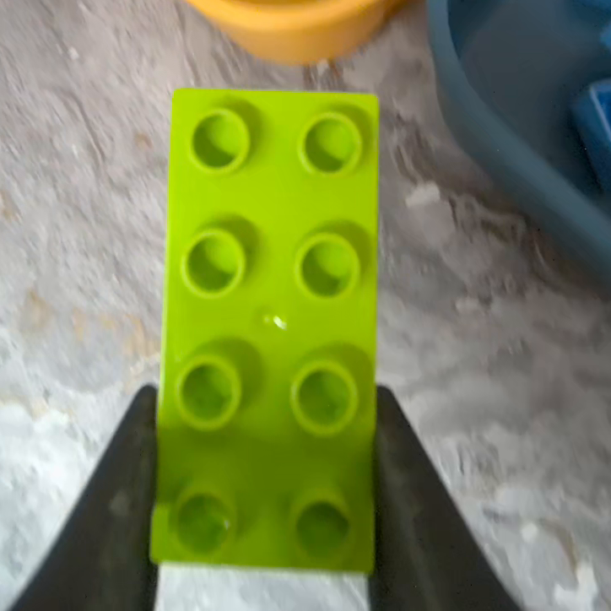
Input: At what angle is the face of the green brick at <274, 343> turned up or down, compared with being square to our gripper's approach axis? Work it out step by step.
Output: Normal (right, down, forward): (0.06, 0.20, -0.98)
Fingers: (-0.07, -0.72, 0.69)
Result: 35 deg up
